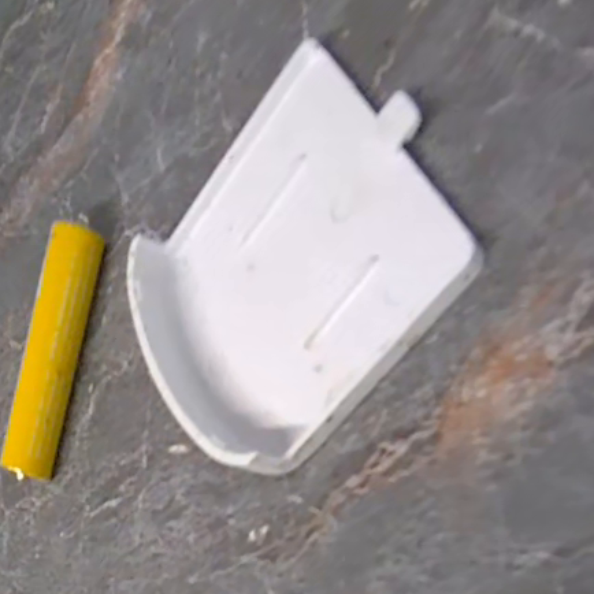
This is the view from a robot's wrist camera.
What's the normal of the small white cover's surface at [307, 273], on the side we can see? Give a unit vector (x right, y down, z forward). (-0.61, -0.35, -0.71)
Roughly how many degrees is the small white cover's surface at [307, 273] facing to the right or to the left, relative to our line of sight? to the left by 40 degrees
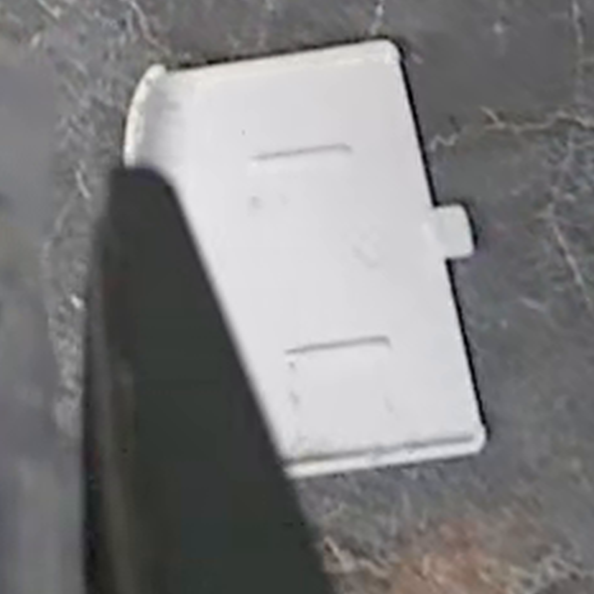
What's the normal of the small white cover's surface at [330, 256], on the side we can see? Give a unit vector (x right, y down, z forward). (0.07, -0.07, -0.99)
